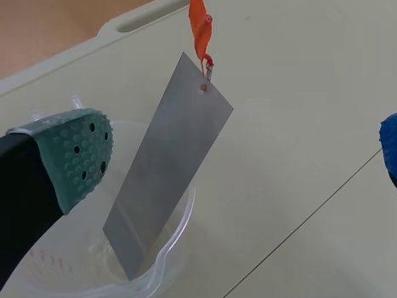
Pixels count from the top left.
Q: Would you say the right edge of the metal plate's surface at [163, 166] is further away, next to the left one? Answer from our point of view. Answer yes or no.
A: No
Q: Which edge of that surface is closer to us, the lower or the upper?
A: Upper
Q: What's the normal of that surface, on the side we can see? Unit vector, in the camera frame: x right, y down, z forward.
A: (-0.71, 0.22, -0.67)
